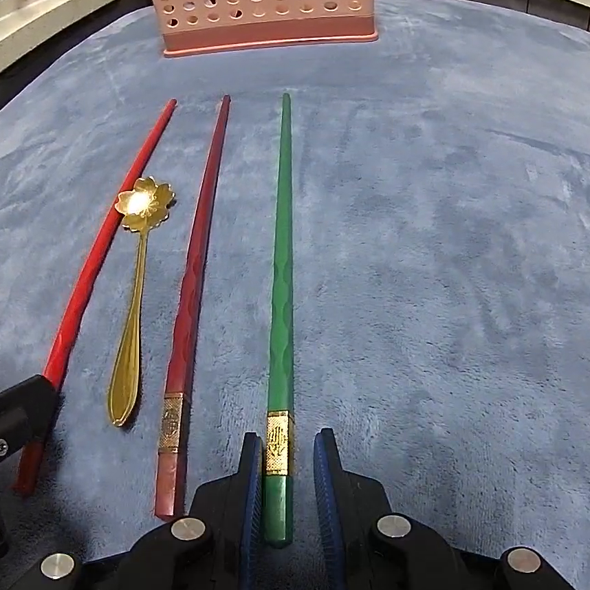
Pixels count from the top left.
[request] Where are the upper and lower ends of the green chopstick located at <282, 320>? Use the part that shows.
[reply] <286, 93> and <278, 547>
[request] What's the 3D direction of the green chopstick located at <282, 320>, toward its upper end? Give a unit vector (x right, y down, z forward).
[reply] [0.00, -0.79, 0.61]
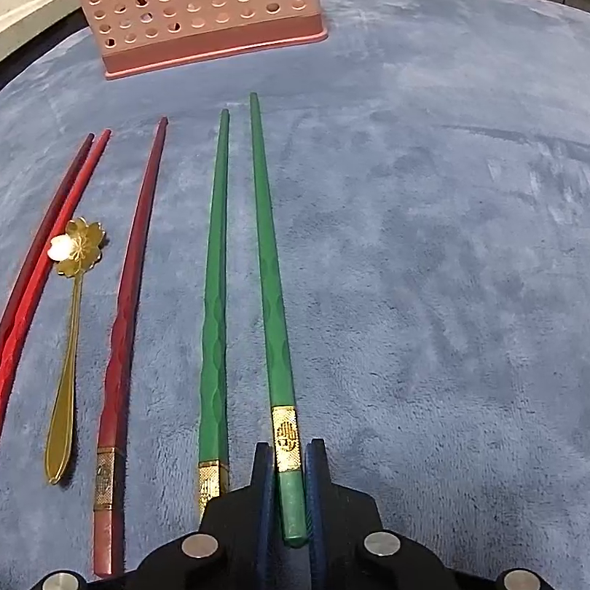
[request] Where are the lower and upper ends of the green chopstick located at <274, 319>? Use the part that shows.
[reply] <297, 546> and <253, 93>
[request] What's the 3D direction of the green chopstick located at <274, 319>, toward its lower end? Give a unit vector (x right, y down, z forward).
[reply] [0.10, 0.76, -0.64]
